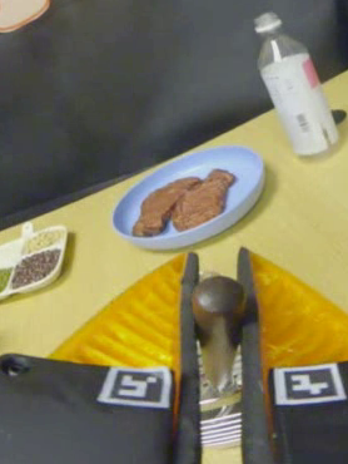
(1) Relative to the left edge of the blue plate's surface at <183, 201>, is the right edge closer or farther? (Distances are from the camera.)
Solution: closer
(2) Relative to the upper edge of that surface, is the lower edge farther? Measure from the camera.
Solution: no
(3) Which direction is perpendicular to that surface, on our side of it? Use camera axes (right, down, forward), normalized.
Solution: [-0.44, -0.71, -0.55]
